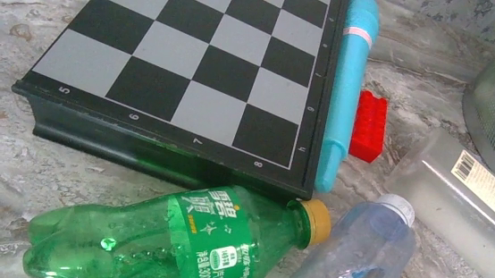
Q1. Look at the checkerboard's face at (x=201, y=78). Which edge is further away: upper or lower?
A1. The upper edge.

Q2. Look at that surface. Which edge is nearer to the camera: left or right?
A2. The left edge.

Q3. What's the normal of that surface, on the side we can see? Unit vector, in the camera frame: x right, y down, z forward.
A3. [0.25, -0.58, -0.77]

